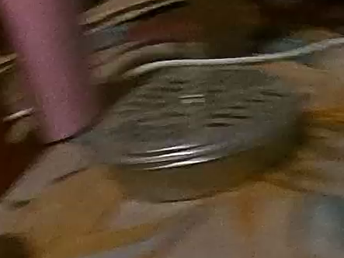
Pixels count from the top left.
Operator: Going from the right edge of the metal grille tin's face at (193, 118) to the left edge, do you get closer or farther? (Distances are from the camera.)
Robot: farther
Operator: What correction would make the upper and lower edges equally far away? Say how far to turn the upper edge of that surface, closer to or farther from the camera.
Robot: turn it closer to the camera by 63°
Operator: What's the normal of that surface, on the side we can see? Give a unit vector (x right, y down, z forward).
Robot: x=-0.20, y=-0.86, z=-0.46
